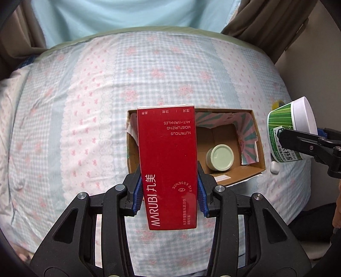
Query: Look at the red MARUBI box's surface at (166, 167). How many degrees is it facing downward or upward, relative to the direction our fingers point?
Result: 15 degrees upward
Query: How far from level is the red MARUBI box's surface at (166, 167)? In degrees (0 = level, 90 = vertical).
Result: 17 degrees
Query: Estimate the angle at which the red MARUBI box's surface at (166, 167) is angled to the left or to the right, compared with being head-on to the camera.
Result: 0 degrees
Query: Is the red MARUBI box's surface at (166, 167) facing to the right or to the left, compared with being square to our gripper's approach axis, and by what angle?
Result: 1 degree to the right
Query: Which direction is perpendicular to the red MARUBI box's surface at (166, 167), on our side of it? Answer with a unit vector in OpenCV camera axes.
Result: (0.02, 0.06, -1.00)
